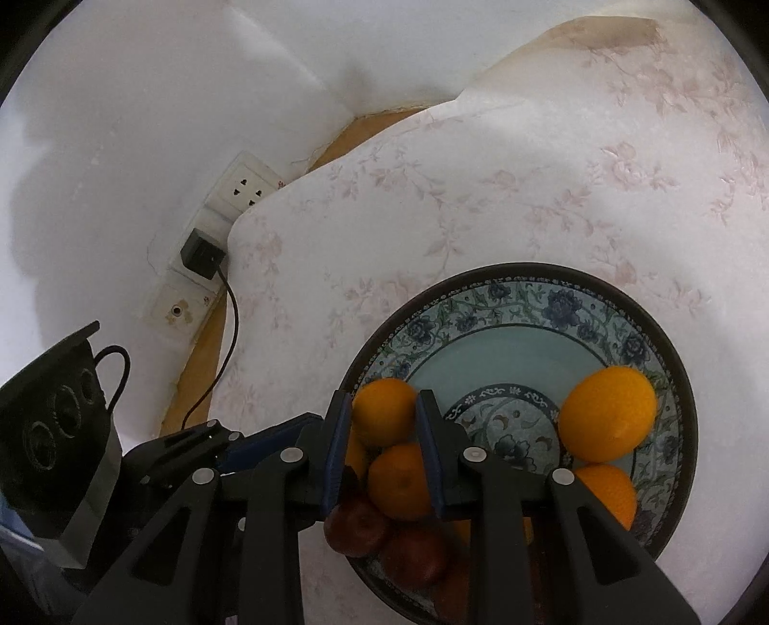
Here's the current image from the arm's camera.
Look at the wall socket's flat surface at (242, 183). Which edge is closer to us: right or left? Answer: the left edge
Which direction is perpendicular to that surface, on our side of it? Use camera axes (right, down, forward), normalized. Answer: [0.58, 0.36, -0.73]
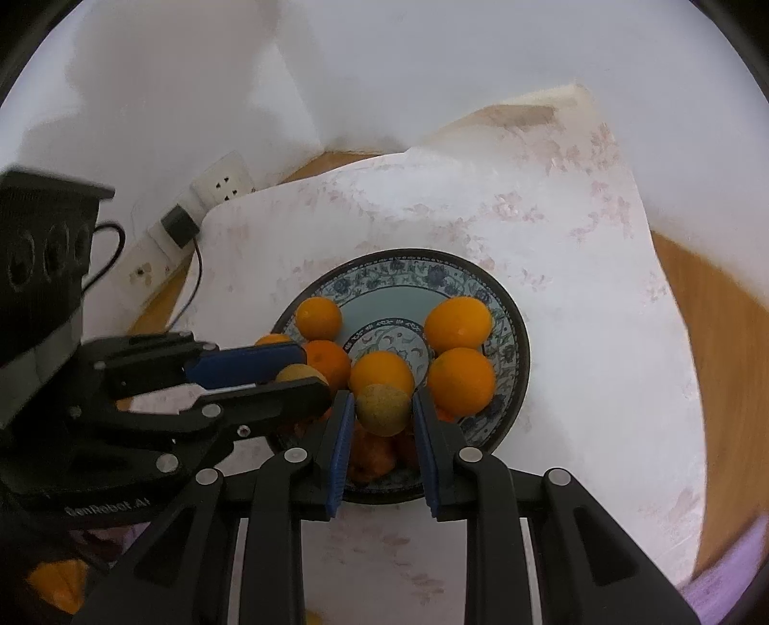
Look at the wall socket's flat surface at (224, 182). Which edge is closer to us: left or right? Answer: the left edge
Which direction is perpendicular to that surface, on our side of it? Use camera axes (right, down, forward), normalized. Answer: [0.68, 0.36, -0.63]
